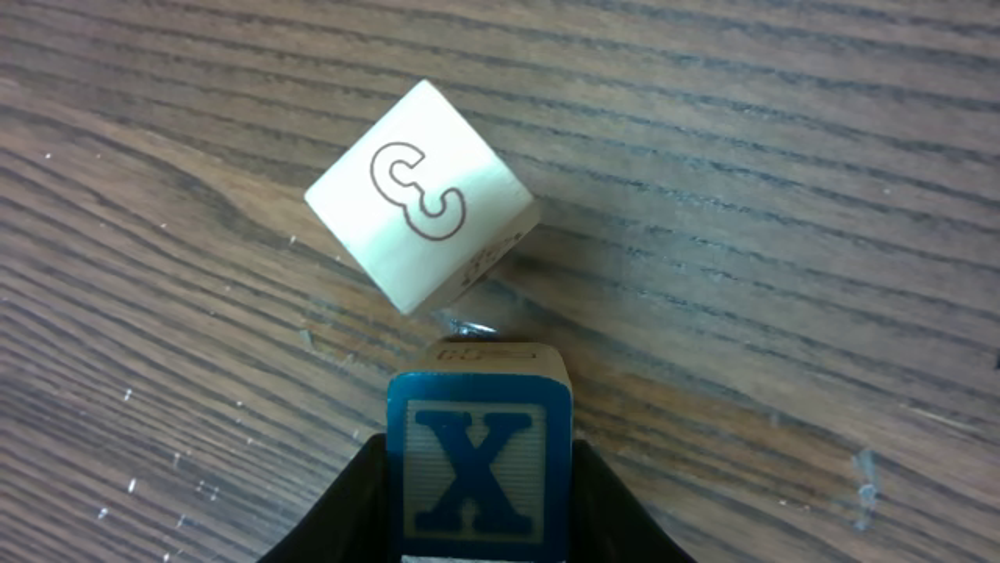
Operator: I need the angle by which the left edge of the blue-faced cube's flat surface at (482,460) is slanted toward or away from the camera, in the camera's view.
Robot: Away from the camera by 5°
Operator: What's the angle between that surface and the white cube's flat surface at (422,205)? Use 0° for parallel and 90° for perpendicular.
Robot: 5°
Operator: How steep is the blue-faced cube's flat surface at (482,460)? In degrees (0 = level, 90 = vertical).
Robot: 5°
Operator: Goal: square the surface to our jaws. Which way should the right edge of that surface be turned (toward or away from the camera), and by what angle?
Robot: Turn it away from the camera by 3°
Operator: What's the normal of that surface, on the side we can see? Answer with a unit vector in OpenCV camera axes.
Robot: [-0.05, -0.08, -1.00]
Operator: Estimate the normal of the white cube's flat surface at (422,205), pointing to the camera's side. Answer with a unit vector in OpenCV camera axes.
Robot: [-0.10, -0.01, -0.99]
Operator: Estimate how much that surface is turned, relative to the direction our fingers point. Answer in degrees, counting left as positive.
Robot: 7
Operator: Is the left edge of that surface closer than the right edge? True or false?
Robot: False
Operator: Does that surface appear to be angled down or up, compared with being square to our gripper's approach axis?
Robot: Up
